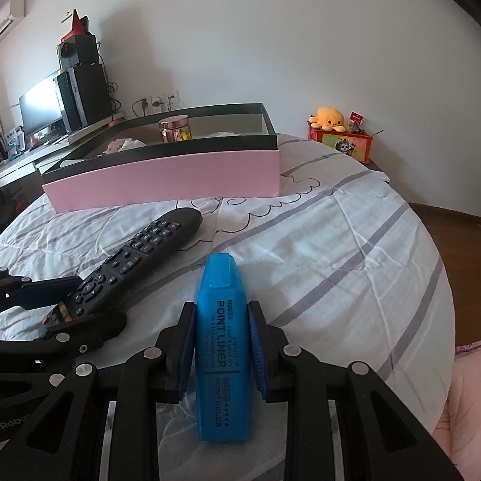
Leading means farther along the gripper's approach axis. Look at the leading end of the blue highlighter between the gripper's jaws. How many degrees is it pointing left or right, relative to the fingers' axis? 1 degree left
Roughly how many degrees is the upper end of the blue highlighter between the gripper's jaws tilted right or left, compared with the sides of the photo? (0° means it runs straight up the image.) 1 degree left
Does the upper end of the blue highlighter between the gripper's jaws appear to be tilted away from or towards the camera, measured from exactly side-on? away
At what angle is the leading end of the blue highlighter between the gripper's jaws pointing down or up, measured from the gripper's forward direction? 34 degrees up
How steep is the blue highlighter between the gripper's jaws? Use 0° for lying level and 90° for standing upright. 6 degrees
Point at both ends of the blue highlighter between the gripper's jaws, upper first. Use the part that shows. (220, 253) and (225, 441)
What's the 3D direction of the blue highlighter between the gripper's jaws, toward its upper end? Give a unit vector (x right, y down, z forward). [-0.08, -0.72, 0.69]
